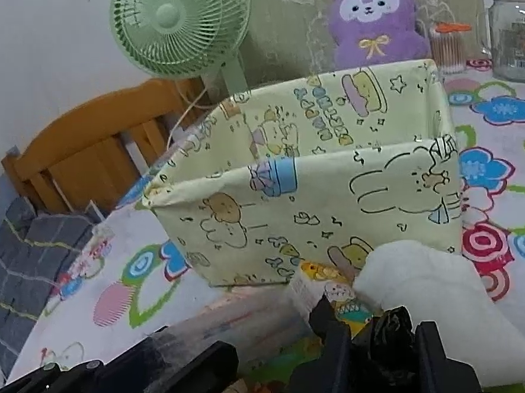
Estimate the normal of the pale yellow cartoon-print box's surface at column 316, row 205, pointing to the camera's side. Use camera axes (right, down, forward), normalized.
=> (-0.28, 0.61, -0.74)
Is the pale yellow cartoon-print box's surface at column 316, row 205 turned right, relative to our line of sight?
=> No.
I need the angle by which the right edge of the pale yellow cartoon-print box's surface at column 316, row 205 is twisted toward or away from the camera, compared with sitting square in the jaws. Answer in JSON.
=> {"direction": "toward", "degrees": 2}
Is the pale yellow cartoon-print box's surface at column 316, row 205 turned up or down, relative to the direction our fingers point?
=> Down.
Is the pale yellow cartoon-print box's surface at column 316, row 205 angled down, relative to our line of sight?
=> Yes.
